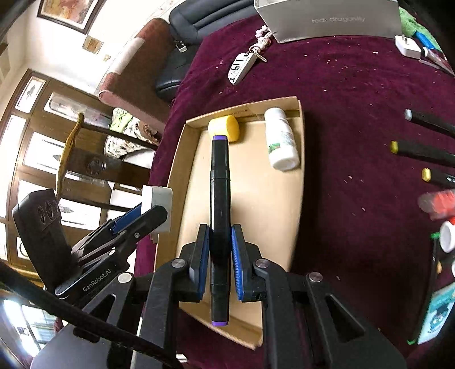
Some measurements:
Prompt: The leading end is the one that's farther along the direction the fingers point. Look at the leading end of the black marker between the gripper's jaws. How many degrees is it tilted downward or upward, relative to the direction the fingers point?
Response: 63 deg up

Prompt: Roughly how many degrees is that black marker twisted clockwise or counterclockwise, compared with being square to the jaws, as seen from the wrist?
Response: 1 deg CCW

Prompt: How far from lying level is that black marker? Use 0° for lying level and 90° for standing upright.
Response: 4 deg

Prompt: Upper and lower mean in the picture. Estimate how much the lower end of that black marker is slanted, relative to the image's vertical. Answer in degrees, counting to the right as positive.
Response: 1

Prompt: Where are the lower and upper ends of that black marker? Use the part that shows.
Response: (221, 326) and (219, 135)

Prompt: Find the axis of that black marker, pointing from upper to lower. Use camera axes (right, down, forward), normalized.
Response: [0.02, 0.98, -0.21]

